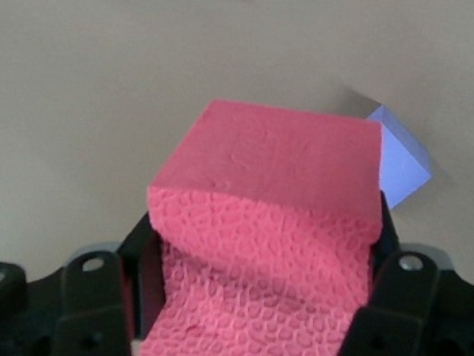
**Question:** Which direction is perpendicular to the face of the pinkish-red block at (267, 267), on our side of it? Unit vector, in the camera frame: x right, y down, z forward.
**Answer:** x=-0.24, y=0.36, z=-0.90

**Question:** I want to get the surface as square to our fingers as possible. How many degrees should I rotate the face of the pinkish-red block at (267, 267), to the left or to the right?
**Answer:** Turn it right by 7°.

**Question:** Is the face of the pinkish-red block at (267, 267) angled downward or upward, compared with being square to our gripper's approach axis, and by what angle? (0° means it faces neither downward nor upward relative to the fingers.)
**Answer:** Down by 1°.

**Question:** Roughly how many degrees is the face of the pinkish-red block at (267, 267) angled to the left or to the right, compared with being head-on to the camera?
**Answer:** Left by 12°.

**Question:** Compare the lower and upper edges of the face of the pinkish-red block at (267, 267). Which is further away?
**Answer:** Lower.

